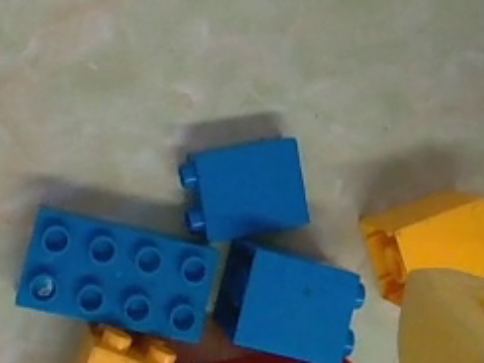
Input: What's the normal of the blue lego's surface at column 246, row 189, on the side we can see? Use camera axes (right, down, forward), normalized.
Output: x=0.25, y=0.07, z=-0.96
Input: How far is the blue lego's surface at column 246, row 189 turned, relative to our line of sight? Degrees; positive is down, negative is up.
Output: 5
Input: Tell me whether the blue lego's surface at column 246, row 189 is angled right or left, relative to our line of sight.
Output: right
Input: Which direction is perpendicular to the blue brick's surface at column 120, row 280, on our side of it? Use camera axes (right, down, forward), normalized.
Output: x=0.23, y=0.07, z=-0.97
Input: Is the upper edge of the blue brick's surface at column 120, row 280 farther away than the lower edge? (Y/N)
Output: N
